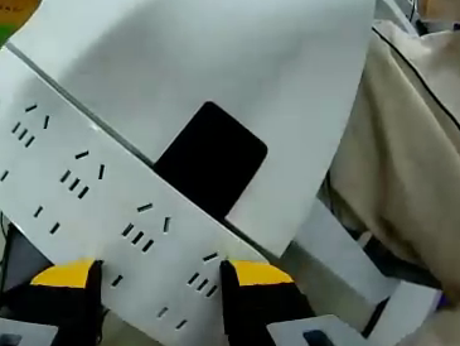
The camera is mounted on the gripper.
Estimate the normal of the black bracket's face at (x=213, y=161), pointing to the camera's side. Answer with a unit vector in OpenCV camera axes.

(0.33, -0.14, -0.93)

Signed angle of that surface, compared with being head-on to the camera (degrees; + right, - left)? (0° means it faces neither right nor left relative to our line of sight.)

16

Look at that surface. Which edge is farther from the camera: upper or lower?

upper

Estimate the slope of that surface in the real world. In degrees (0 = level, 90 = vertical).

1°

